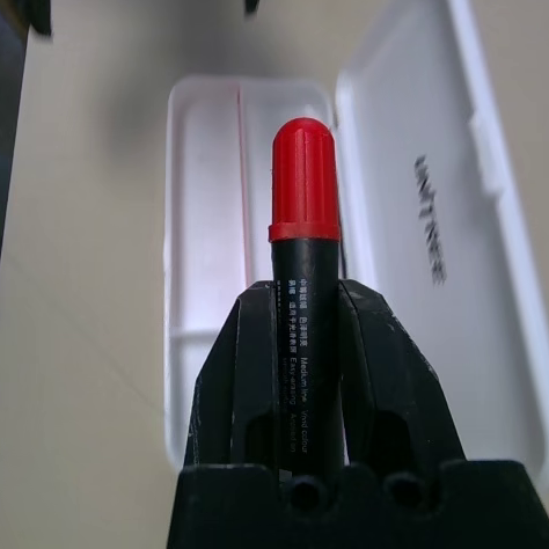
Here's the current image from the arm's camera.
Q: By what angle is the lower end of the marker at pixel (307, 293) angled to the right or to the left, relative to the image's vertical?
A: 0 degrees.
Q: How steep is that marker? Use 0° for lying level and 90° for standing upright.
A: 8 degrees.
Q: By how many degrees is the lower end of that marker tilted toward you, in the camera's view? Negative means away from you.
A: 8
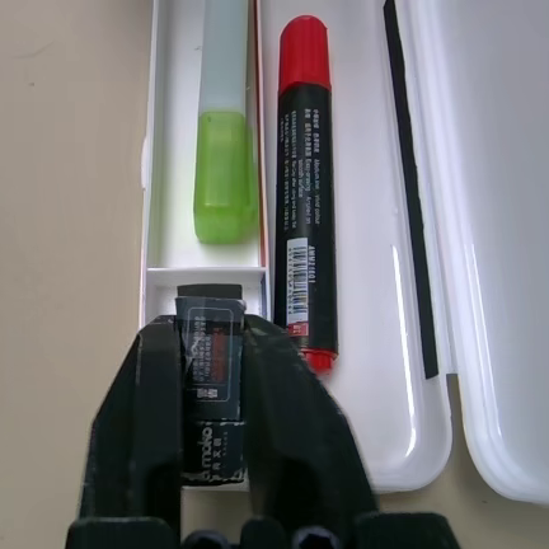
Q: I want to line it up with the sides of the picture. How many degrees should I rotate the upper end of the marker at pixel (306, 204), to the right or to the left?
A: Turn it right by 1 degree.
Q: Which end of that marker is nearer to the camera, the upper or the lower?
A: Lower.
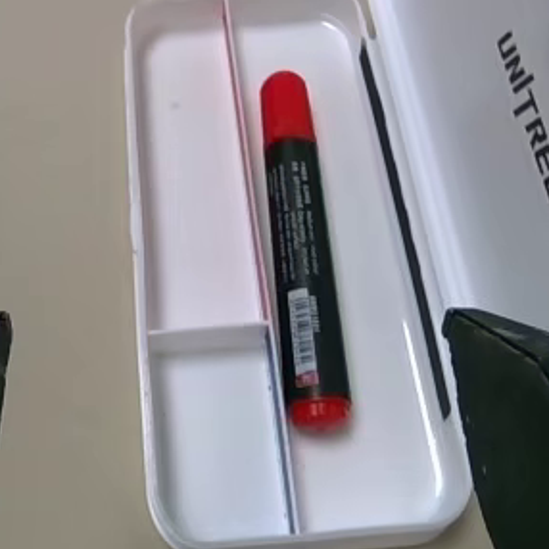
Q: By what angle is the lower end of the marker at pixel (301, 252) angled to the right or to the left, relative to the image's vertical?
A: Right by 5 degrees.
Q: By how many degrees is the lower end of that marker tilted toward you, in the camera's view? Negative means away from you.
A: 31
